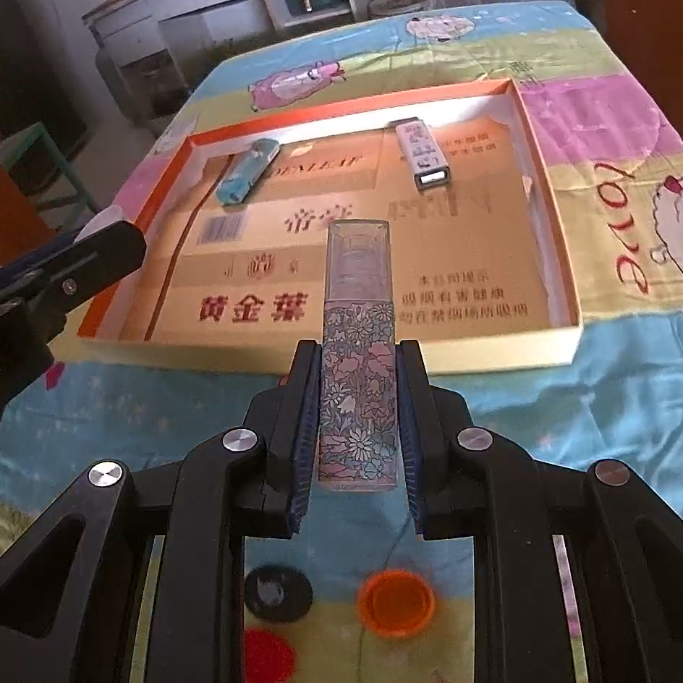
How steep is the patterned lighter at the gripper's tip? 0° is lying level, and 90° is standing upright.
7 deg.

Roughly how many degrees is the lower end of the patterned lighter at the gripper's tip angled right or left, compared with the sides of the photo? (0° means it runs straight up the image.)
0 deg.

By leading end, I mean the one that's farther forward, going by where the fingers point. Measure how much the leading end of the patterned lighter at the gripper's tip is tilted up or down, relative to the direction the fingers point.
38 deg up.

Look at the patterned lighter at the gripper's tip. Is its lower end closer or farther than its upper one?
Closer.

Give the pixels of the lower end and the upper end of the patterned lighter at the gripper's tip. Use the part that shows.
<360, 491> and <358, 220>

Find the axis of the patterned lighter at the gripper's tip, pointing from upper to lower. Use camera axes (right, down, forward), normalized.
x=-0.01, y=0.91, z=-0.41

